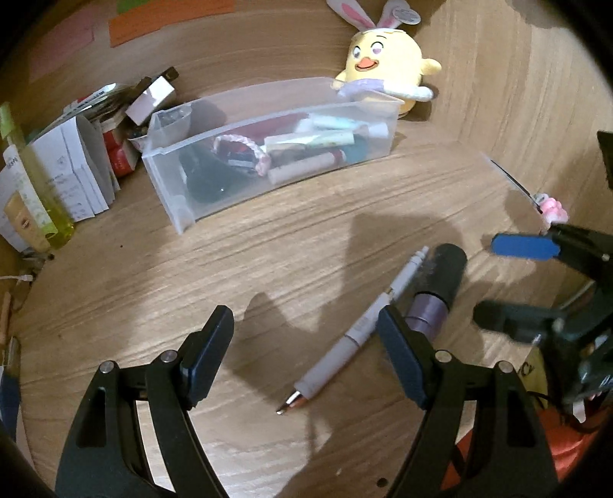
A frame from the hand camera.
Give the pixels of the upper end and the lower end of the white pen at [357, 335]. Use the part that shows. [425, 245] and [278, 414]
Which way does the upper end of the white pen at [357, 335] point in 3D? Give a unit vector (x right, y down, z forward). [0.70, -0.57, 0.44]
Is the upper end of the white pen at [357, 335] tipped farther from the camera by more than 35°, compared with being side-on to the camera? no
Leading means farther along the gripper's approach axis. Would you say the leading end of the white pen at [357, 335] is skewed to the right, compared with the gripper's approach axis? yes
